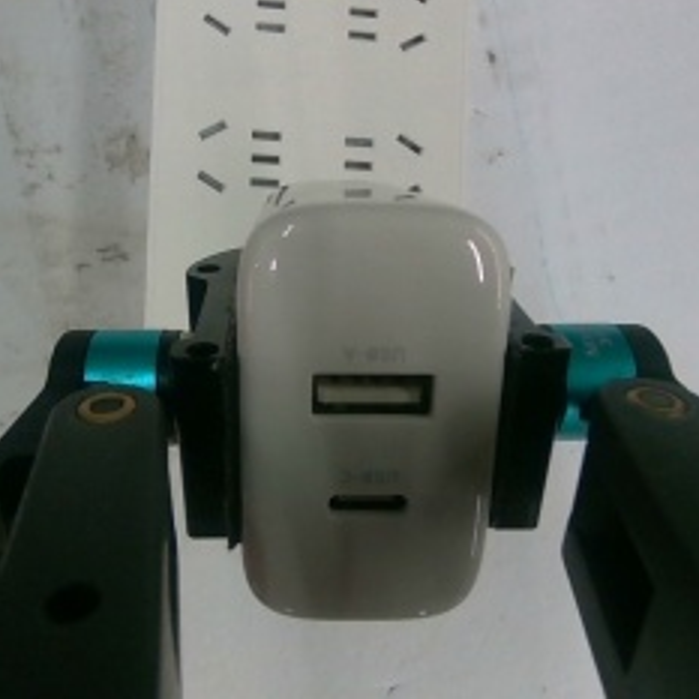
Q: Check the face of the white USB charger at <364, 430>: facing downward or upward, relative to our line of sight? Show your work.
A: Normal (right, down, forward): x=0.07, y=0.24, z=-0.97
Result: Downward
